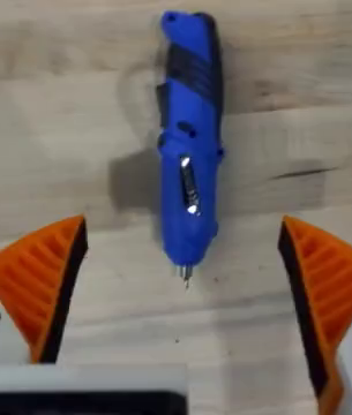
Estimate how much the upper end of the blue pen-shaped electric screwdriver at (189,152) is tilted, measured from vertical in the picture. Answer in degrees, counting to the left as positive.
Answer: -2
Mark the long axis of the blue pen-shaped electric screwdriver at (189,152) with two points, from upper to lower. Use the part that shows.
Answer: (194,12) and (186,282)
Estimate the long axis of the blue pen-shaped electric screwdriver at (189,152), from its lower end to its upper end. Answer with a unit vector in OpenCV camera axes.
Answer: [0.03, -0.99, -0.16]
